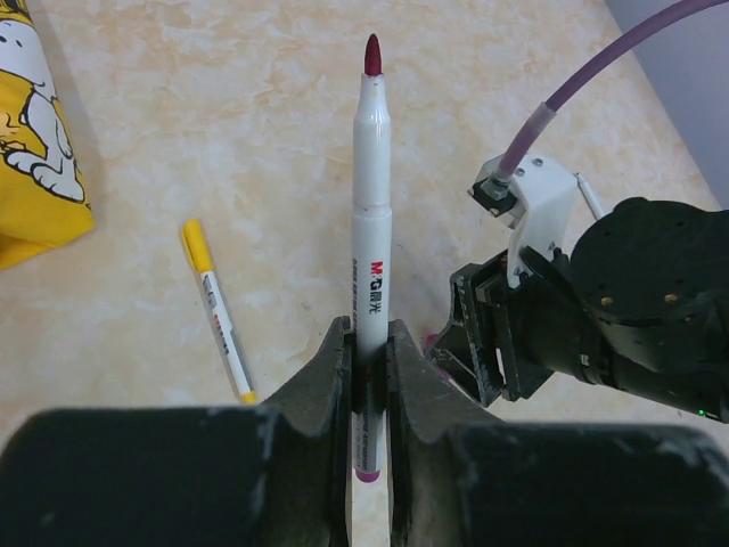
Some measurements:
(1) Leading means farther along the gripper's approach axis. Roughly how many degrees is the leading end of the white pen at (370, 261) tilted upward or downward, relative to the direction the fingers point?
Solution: 69° upward
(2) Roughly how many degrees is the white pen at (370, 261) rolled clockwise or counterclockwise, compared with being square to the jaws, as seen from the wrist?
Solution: 1° clockwise
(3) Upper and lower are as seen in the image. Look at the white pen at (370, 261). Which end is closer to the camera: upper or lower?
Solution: the upper end
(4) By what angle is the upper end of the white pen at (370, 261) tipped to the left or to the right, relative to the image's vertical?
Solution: 1° to the right
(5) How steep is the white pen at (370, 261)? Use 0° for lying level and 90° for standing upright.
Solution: 43°
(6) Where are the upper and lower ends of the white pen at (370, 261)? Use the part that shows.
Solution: (372, 34) and (368, 481)
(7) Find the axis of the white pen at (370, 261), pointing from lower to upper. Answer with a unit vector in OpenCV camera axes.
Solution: x=0.00, y=-0.88, z=-0.48
